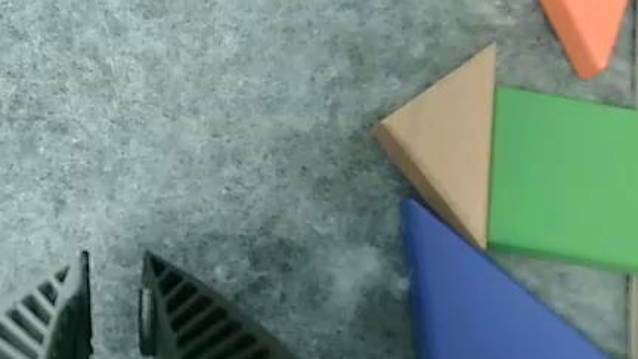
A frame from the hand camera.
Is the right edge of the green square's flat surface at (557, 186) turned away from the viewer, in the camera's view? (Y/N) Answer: Y
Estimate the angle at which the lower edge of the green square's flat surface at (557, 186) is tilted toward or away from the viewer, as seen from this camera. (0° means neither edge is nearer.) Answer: 14° toward
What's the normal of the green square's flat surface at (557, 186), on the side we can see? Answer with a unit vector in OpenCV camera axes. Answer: x=0.21, y=-0.23, z=-0.95
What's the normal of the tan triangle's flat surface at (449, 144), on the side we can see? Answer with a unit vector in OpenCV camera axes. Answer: x=0.21, y=-0.24, z=-0.95
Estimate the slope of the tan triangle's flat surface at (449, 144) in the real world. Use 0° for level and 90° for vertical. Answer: 1°
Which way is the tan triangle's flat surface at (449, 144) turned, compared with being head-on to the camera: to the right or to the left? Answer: right
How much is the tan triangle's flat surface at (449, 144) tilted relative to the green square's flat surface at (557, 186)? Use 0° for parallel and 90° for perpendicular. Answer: 1°
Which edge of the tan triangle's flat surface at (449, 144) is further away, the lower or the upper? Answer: upper
